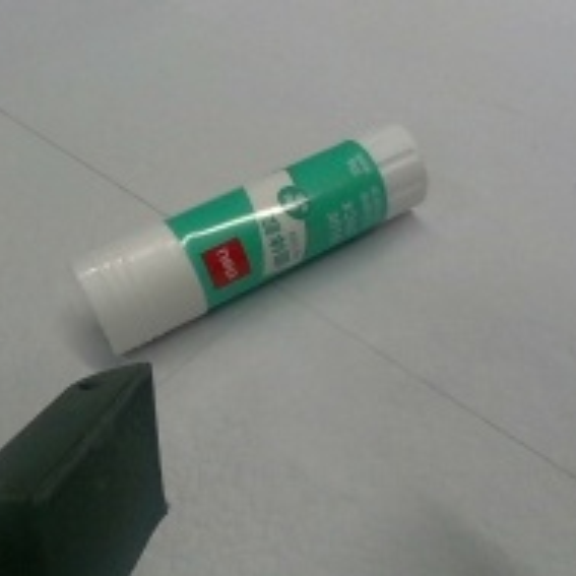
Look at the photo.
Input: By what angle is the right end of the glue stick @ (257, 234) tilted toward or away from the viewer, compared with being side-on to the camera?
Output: Away from the viewer by 16°.
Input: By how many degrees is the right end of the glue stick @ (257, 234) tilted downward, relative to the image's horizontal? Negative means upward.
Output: -25
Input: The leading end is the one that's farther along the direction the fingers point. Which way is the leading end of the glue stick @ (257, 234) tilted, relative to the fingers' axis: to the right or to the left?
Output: To the right.
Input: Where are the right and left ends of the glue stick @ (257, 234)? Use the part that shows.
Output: (419, 157) and (93, 313)
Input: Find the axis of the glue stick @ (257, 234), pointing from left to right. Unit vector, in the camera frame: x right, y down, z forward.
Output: [0.86, -0.44, 0.26]
